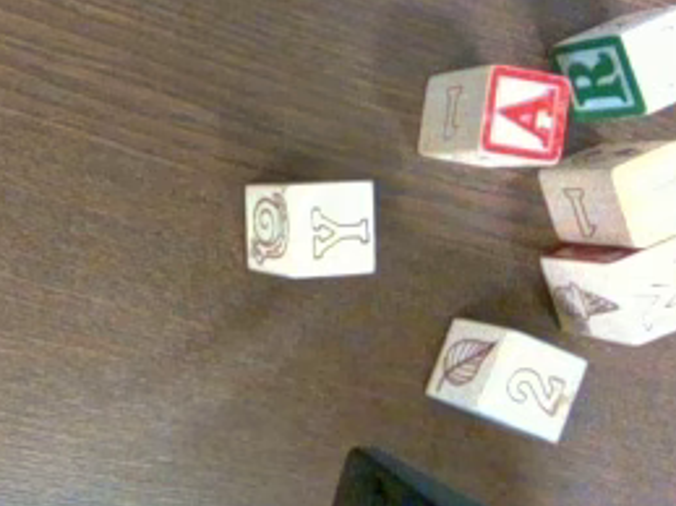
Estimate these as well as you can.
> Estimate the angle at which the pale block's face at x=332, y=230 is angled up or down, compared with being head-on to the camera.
4 degrees down
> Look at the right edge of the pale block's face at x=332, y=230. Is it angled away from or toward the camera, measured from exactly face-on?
Away from the camera
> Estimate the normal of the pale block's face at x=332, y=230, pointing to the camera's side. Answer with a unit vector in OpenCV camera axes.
x=0.52, y=0.08, z=-0.85
